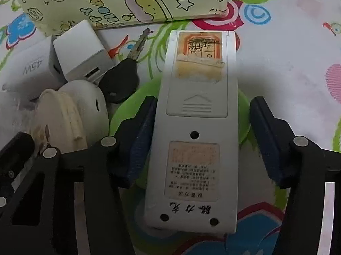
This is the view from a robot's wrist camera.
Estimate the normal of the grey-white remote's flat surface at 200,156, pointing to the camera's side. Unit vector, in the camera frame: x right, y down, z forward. x=-0.16, y=-0.30, z=-0.94
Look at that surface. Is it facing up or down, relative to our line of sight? up
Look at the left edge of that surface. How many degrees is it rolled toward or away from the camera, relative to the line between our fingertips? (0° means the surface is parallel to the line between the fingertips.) away by 1°
